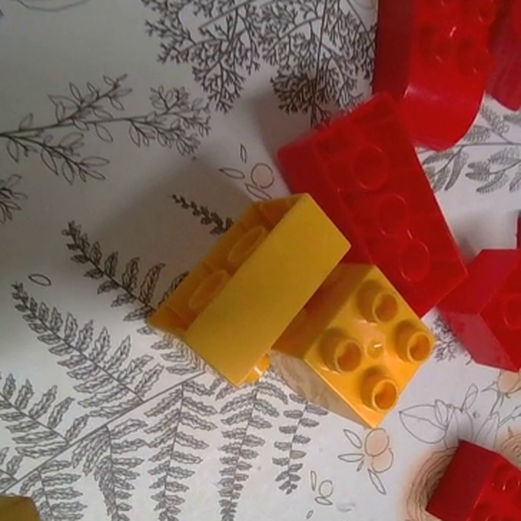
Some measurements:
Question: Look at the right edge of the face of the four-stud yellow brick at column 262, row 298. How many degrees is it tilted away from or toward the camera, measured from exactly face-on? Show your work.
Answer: Normal (right, down, forward): x=0.39, y=-0.01, z=-0.92
Result: 23° away from the camera

